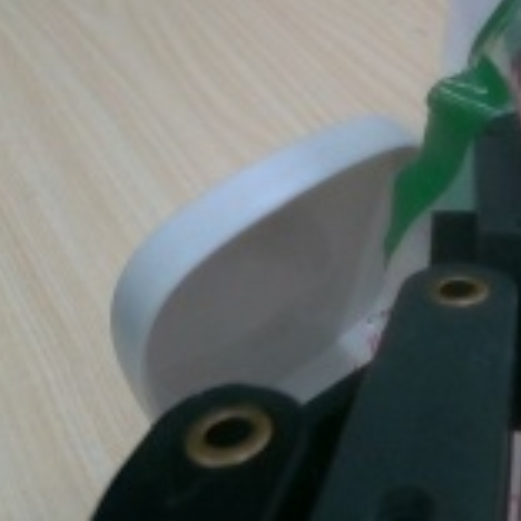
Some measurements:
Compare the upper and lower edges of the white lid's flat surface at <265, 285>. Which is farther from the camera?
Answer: the lower edge
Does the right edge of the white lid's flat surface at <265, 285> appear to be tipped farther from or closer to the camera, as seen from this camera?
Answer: farther from the camera
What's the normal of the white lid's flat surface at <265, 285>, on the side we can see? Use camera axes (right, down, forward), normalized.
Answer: [0.61, 0.66, -0.44]
